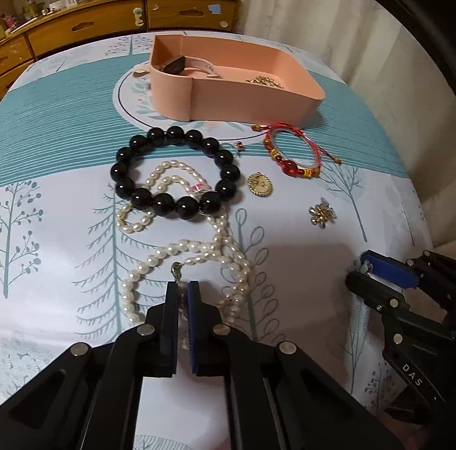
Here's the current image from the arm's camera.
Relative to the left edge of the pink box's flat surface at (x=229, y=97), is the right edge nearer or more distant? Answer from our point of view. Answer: more distant
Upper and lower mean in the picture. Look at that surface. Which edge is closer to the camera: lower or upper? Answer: the upper edge
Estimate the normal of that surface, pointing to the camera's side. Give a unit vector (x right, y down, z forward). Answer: (0.12, 0.93, -0.33)
